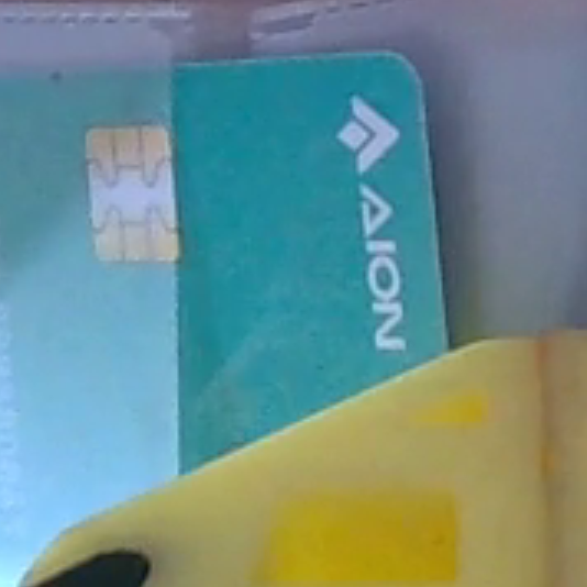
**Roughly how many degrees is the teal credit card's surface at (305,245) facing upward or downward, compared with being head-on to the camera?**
15 degrees downward.

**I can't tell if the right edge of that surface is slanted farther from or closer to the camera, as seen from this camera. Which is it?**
Closer to the camera.

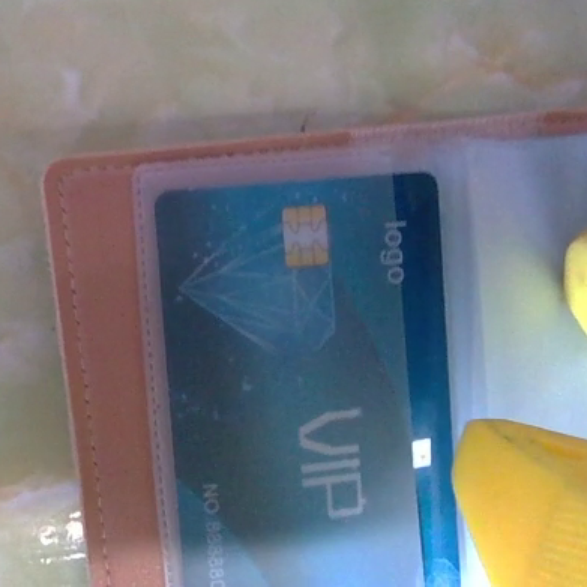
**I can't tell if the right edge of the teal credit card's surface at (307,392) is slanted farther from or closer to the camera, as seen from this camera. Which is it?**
Farther from the camera.

